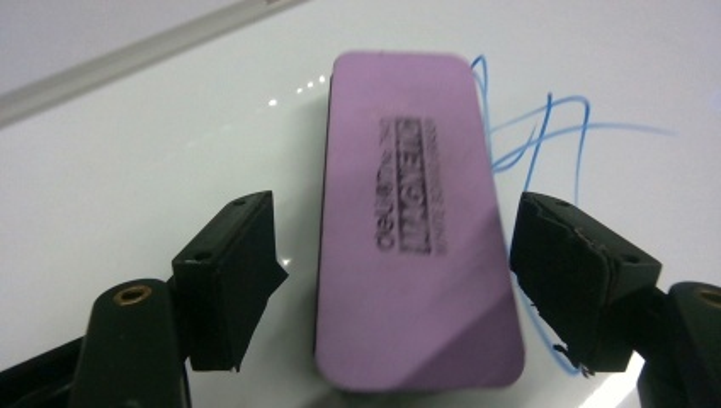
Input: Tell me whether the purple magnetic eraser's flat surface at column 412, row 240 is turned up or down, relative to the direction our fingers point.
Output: Up
